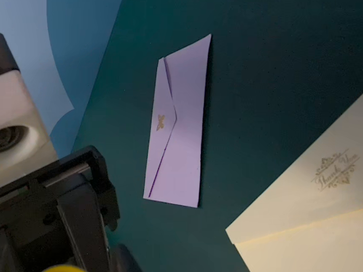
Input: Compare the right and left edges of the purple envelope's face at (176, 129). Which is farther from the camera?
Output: Left.
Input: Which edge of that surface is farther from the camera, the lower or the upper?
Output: Upper.
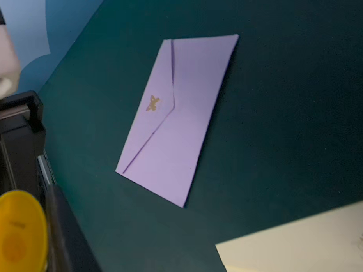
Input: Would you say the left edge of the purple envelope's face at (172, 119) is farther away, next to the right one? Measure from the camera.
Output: Yes.
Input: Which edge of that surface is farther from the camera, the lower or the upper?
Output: Upper.
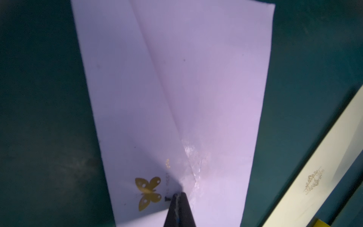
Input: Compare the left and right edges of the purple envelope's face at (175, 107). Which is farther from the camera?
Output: Right.
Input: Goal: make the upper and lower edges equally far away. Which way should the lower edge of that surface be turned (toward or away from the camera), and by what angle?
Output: Turn it toward the camera by 10°.
